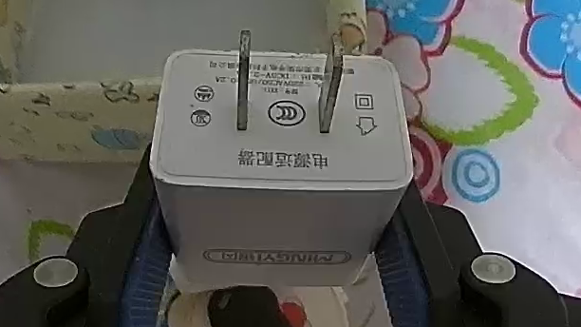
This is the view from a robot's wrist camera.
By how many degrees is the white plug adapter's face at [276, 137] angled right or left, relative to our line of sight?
right by 3°

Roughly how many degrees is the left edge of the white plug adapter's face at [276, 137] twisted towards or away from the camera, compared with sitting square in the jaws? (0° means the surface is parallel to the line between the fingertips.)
towards by 2°

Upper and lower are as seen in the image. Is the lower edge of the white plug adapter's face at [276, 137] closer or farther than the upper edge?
closer

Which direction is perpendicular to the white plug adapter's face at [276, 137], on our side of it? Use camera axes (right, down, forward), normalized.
[0.07, -0.41, -0.91]

